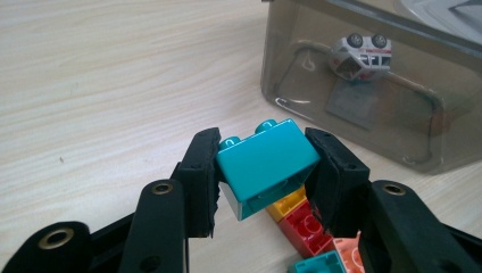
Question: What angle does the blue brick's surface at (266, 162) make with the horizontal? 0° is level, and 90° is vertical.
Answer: 8°

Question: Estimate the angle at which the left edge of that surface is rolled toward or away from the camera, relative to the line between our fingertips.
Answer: 0°

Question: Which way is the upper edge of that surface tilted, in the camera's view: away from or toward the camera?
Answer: away

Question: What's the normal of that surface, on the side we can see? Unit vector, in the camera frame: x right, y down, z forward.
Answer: (0.00, -0.43, -0.91)

